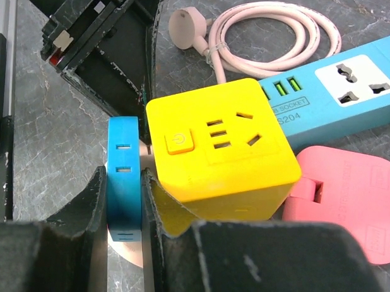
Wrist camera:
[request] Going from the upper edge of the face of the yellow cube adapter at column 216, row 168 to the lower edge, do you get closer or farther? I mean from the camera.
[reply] Closer.
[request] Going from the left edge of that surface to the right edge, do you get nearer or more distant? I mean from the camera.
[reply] More distant.
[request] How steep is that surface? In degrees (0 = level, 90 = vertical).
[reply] 9 degrees.
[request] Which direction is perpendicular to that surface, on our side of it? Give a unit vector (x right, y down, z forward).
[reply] (0.07, -0.39, -0.92)
